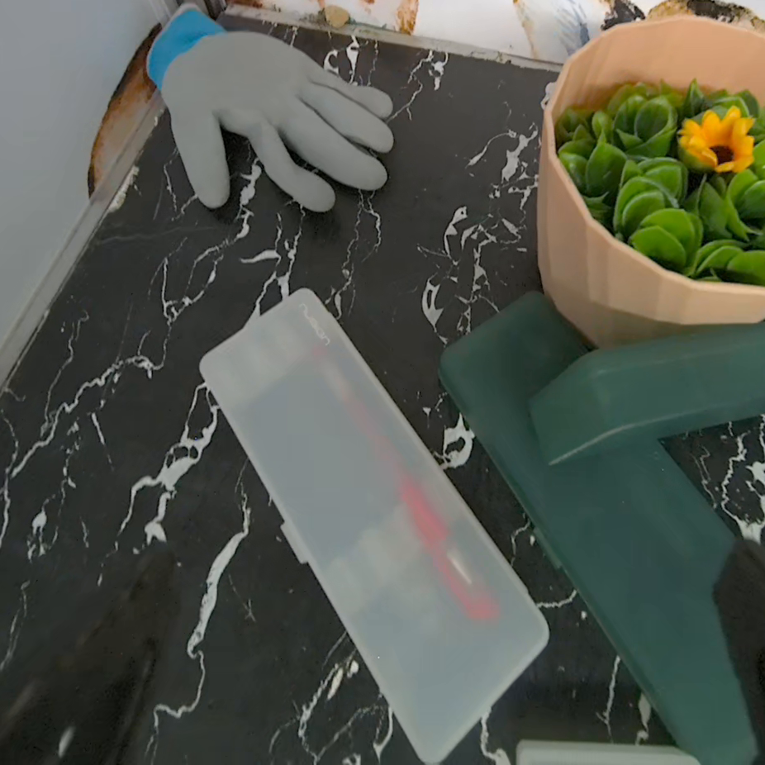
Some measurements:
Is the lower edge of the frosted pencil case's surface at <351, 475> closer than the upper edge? Yes
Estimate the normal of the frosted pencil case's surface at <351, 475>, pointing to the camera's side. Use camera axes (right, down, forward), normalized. x=-0.06, y=-0.28, z=-0.96
